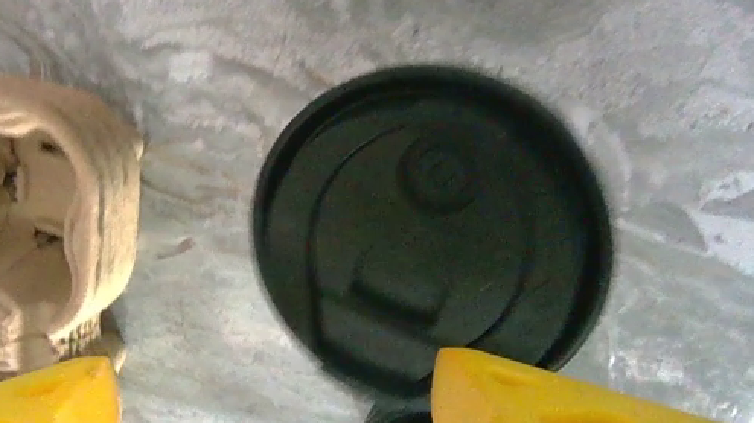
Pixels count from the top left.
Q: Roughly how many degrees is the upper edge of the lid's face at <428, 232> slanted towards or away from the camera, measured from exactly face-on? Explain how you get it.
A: Normal (right, down, forward): [-0.17, 0.20, -0.96]
Result: towards the camera by 14°
